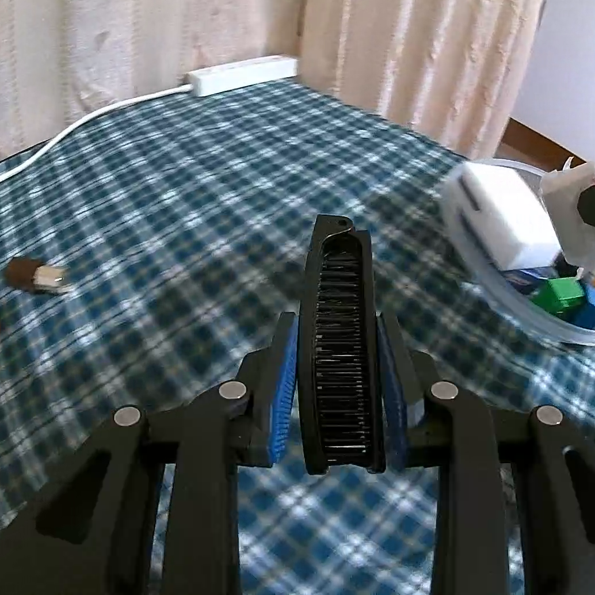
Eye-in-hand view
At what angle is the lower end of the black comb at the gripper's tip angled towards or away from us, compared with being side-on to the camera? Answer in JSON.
{"direction": "towards", "degrees": 29}
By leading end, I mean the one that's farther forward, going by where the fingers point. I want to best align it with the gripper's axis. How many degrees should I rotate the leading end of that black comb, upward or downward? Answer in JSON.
{"turn": "down", "degrees": 31}
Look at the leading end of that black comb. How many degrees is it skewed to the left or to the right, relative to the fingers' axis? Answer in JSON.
{"direction": "left", "degrees": 1}
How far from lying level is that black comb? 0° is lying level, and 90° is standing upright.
3 deg.
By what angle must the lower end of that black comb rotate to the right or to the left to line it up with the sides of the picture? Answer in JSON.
{"turn": "left", "degrees": 2}
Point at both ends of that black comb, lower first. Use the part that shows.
(343, 473) and (335, 214)
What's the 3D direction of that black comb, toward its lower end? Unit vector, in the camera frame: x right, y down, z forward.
x=-0.05, y=0.84, z=-0.54
